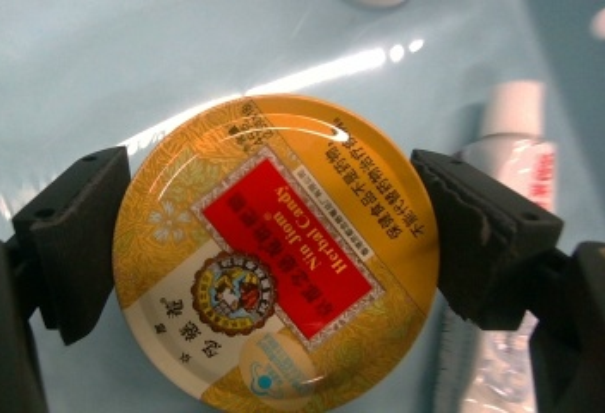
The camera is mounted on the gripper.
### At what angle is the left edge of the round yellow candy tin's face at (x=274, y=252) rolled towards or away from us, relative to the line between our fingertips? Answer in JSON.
{"direction": "none", "degrees": 0}

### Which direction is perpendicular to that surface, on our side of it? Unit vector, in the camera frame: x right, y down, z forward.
(0.16, 0.06, -0.98)

